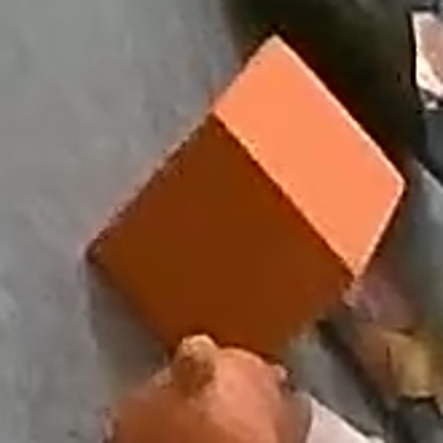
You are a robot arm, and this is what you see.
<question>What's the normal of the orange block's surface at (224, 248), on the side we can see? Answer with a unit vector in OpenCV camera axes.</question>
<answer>(-0.33, 0.36, -0.87)</answer>
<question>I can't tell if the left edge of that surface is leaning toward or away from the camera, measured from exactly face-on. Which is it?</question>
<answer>away from the camera</answer>
